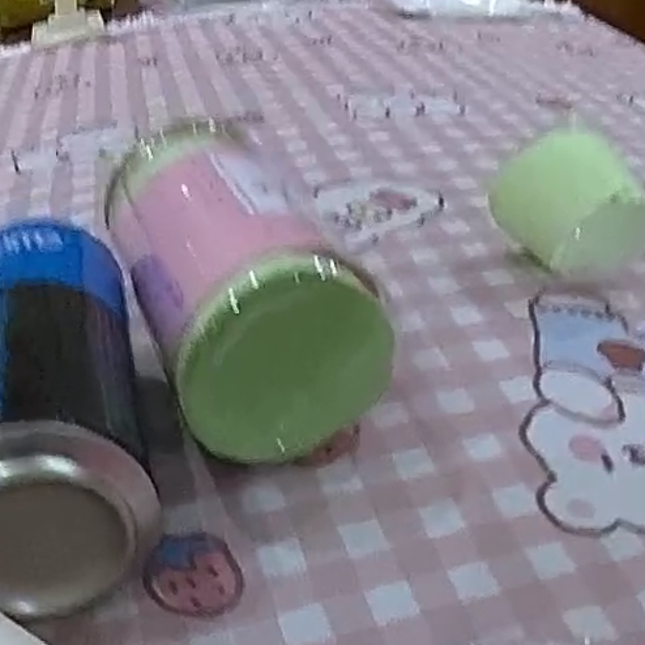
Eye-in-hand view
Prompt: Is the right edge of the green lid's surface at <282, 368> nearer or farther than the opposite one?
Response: farther

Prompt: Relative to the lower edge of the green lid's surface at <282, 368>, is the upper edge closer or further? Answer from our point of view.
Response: closer

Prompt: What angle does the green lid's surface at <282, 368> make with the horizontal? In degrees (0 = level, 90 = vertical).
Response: 84°

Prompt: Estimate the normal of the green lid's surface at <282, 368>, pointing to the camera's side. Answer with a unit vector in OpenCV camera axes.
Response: (0.34, 0.44, -0.83)

